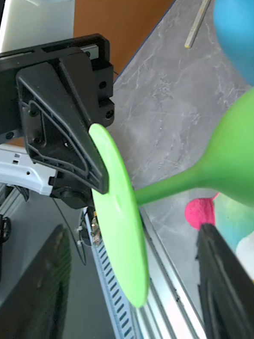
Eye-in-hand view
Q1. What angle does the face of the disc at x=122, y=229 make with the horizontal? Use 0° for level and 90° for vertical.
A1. 37 degrees

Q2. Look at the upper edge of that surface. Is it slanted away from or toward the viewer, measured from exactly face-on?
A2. toward

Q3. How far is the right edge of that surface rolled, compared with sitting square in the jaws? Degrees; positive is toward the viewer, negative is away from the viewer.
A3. 66

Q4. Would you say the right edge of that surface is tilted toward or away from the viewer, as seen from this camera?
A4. toward

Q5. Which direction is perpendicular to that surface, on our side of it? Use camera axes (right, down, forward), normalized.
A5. (-0.92, 0.19, -0.35)

